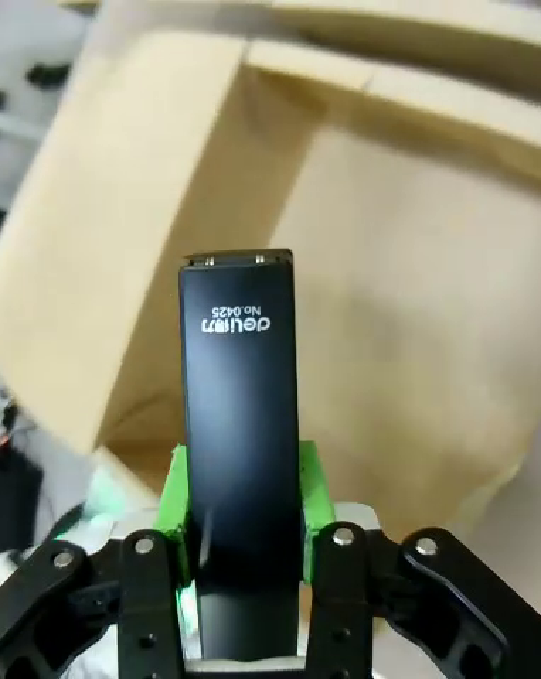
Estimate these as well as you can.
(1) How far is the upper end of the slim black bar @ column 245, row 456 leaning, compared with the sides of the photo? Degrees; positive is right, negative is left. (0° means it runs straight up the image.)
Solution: -1
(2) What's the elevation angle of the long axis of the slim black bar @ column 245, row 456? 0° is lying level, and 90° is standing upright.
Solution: 2 deg.
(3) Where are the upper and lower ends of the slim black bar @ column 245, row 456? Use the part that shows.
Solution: column 238, row 251 and column 248, row 660
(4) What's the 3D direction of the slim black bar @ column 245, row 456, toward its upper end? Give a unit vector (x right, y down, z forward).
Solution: [-0.03, -1.00, 0.03]
